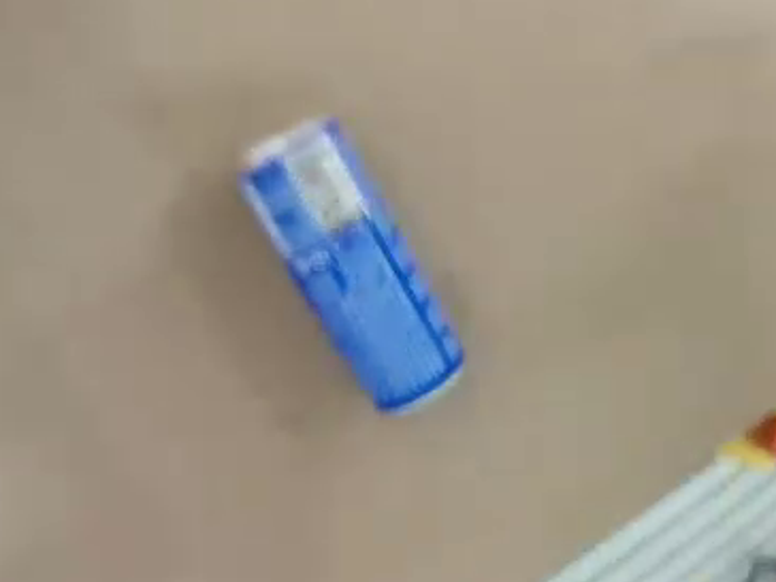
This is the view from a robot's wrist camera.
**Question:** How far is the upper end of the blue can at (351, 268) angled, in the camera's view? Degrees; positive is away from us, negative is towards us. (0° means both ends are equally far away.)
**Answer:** -9

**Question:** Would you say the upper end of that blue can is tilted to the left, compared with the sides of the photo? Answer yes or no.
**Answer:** yes

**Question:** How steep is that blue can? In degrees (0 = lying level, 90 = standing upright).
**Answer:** 0°

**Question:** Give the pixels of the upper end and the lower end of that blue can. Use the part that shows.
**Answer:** (278, 134) and (426, 401)

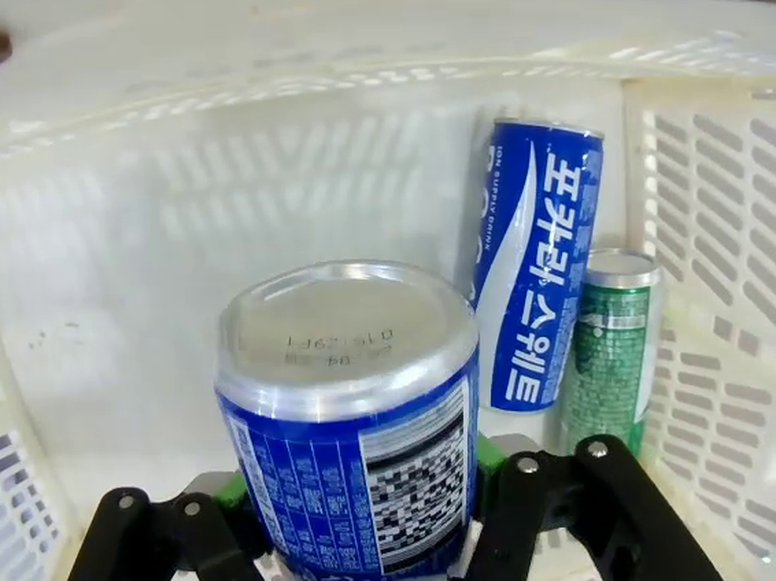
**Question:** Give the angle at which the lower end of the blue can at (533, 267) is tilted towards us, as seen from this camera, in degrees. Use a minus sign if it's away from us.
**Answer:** -13

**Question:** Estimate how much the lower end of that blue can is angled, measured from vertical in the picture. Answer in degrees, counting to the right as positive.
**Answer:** -4

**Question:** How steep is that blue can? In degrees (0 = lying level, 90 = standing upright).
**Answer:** 2°

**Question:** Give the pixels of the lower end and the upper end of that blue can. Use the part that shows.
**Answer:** (518, 412) and (538, 121)

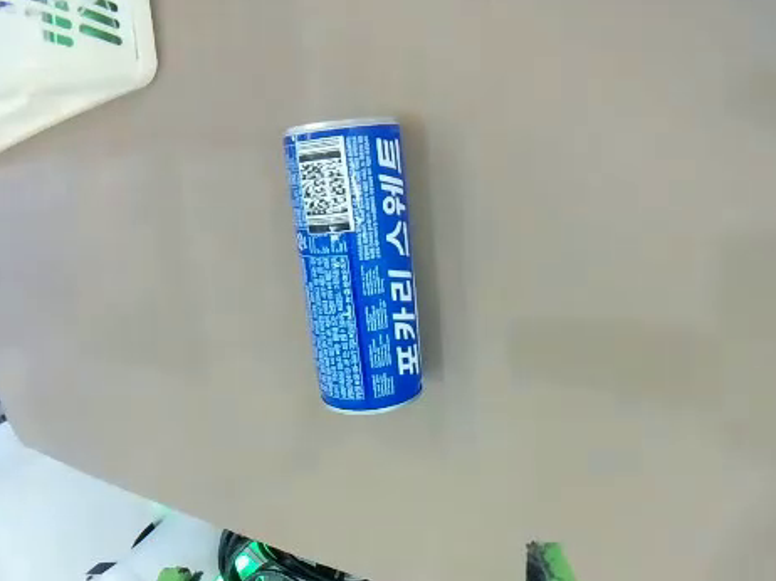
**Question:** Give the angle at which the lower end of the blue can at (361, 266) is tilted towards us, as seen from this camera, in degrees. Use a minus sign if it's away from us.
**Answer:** -9

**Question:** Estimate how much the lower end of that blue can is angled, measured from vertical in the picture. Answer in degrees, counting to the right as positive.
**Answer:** 6

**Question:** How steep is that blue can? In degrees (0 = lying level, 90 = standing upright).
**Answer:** 1°

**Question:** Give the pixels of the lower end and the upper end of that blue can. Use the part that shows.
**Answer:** (377, 412) and (345, 120)

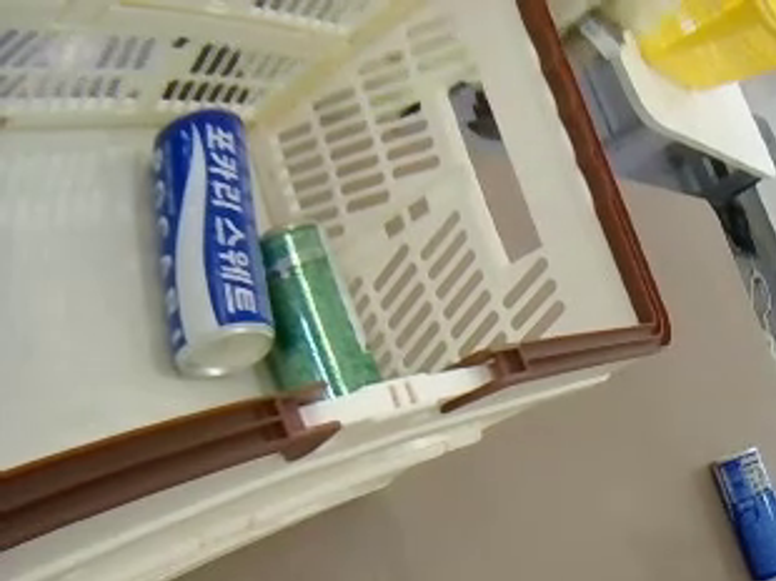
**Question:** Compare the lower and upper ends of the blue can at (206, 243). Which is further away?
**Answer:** the upper end

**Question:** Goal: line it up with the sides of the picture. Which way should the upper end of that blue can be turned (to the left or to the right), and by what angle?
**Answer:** turn it 6° to the right

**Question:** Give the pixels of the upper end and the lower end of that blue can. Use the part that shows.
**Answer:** (197, 110) and (223, 376)

